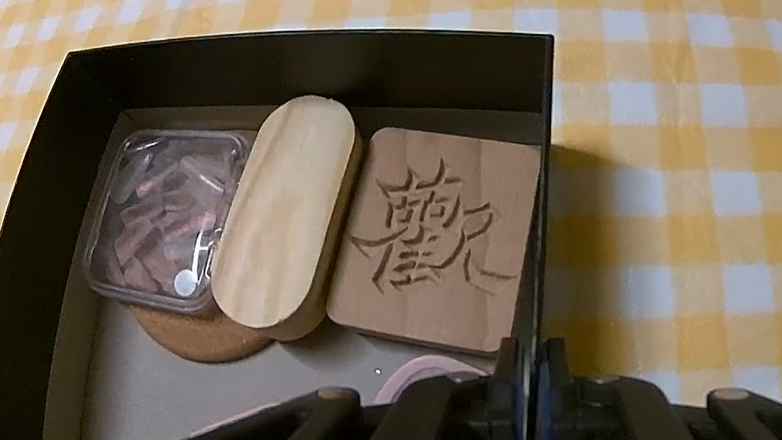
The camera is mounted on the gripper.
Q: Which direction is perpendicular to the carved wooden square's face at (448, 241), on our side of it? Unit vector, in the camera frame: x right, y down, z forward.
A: x=-0.22, y=-0.36, z=-0.91
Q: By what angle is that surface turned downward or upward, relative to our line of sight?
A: 19° up.
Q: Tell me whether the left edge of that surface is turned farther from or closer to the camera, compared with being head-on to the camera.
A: Farther.
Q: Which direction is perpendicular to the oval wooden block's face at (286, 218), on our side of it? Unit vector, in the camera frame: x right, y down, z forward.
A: x=-0.22, y=-0.35, z=-0.91
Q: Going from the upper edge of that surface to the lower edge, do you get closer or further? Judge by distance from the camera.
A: Closer.
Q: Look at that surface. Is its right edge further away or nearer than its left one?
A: Nearer.
